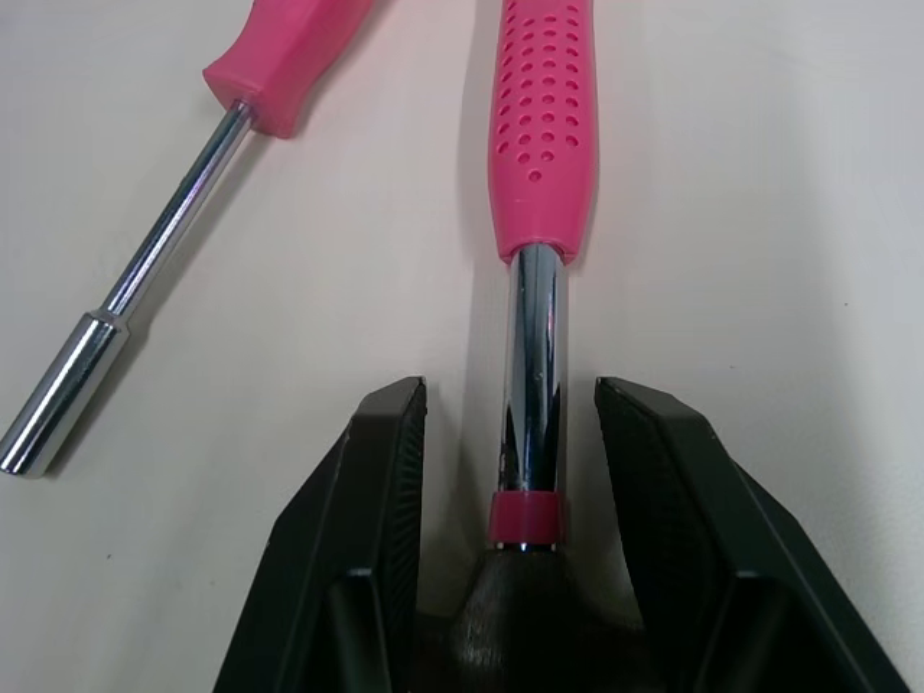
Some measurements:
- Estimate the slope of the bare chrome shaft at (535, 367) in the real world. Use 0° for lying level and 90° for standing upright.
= 0 deg
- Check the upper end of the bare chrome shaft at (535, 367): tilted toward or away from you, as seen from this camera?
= away from me
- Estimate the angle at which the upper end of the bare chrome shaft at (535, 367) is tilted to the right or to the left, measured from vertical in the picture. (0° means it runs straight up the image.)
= to the right by 1 deg
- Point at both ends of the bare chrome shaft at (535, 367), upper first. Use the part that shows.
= (537, 244) and (532, 491)
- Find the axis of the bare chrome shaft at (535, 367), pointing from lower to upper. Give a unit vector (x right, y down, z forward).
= [0.06, -0.93, 0.35]
